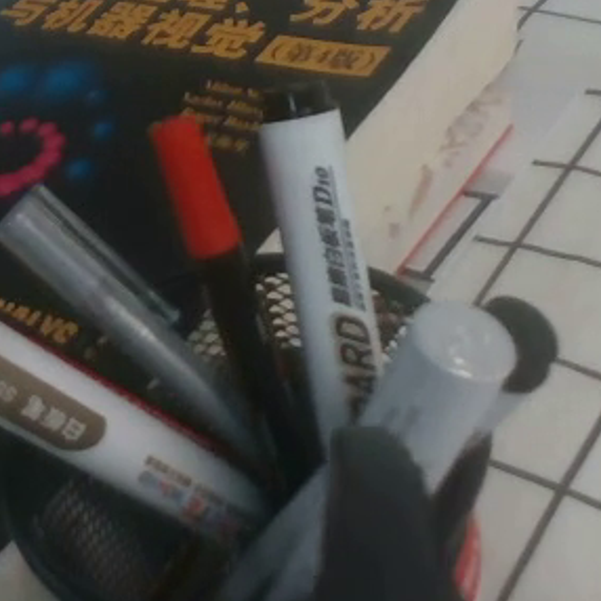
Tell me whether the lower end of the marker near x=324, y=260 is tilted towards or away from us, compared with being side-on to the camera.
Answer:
Away from us.
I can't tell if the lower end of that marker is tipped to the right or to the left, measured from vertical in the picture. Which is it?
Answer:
To the right.
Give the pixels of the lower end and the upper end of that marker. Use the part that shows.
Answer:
x=354, y=436 and x=294, y=85
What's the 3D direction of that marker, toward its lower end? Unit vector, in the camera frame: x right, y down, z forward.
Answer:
[0.16, 0.94, 0.29]
